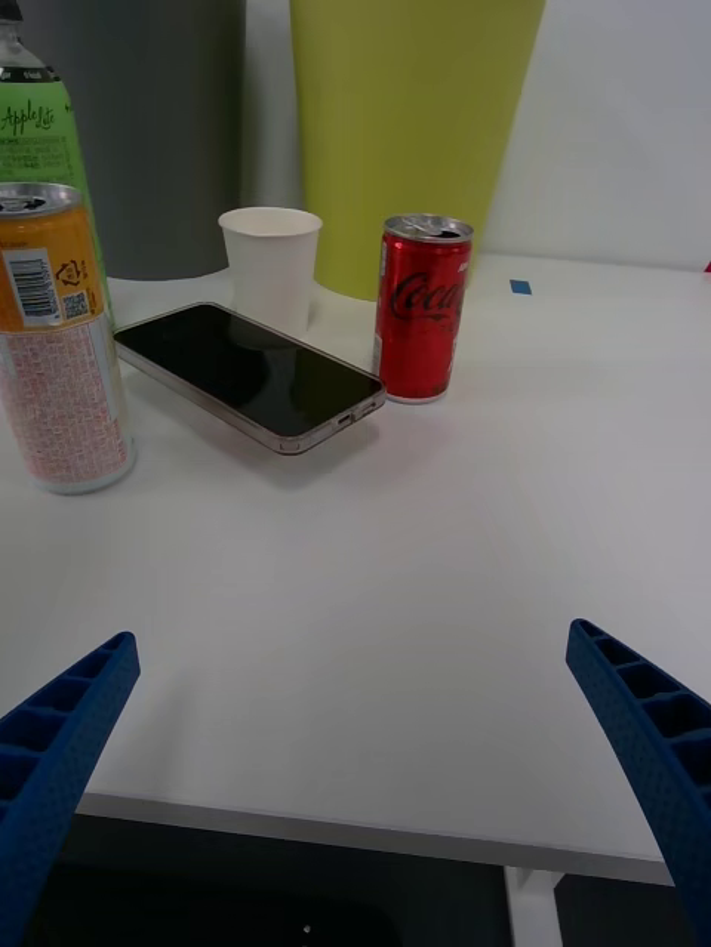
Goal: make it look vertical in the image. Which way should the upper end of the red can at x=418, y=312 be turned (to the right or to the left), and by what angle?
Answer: Turn it 10° left.
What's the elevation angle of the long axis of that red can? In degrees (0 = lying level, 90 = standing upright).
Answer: 87°.
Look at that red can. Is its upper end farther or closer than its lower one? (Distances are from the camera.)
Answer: Closer.
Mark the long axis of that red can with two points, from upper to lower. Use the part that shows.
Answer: x=435, y=215 and x=403, y=401
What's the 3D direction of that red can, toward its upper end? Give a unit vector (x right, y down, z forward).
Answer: [0.09, -0.77, -0.64]
